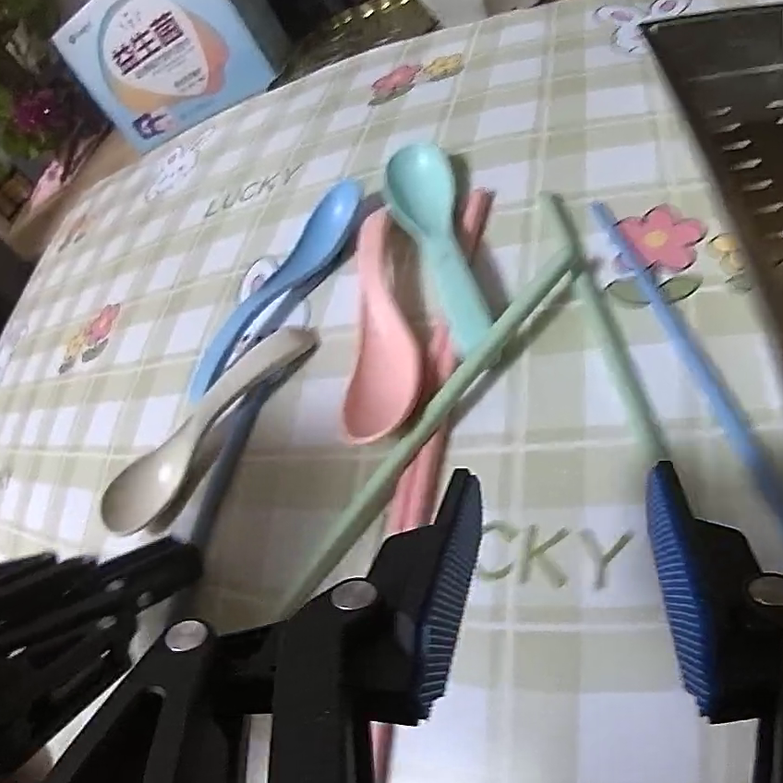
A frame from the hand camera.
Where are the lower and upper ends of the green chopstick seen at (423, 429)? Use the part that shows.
(282, 614) and (572, 246)
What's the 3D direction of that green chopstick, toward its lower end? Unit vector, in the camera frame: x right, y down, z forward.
(-0.63, 0.77, -0.01)
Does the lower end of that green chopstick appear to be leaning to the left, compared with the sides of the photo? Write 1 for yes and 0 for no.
1
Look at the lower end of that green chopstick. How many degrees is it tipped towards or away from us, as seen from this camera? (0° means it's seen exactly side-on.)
0 degrees
